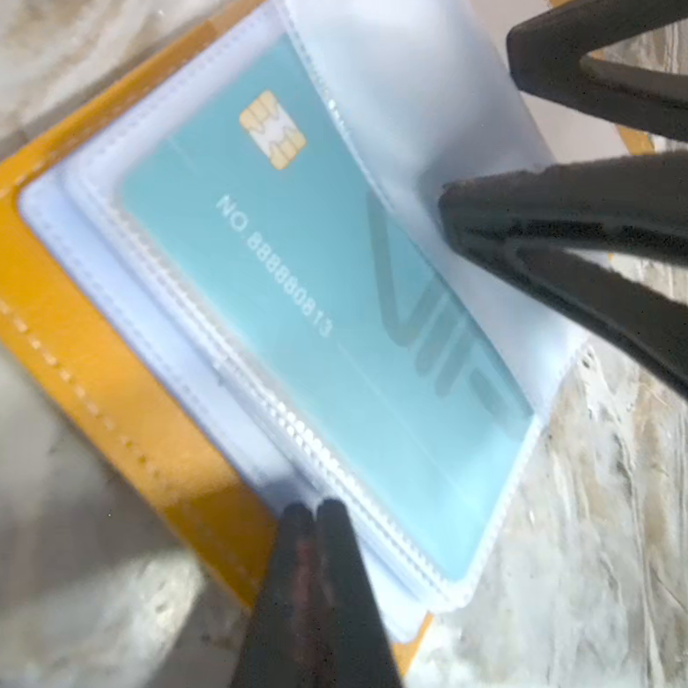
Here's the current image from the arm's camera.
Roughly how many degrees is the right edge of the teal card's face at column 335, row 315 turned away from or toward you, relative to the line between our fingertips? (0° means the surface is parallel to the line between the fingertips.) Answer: 32 degrees away from me
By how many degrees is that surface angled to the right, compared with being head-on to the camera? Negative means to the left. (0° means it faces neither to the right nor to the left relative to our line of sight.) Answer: 35
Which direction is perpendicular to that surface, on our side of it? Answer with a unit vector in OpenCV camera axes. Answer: (0.59, -0.03, -0.81)
